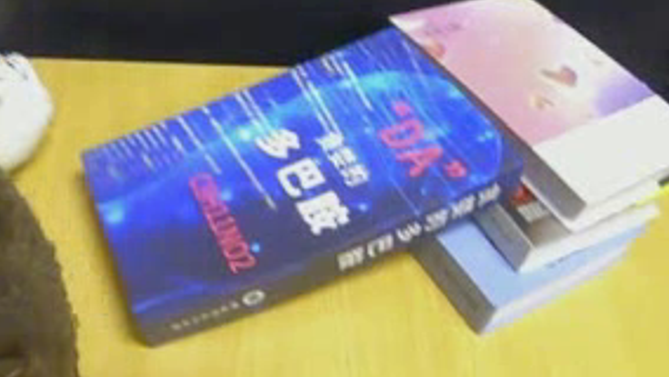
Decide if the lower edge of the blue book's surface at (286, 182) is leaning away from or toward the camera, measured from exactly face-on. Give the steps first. Normal (right, down, forward): x=-0.08, y=-0.60, z=-0.79
Result: toward the camera
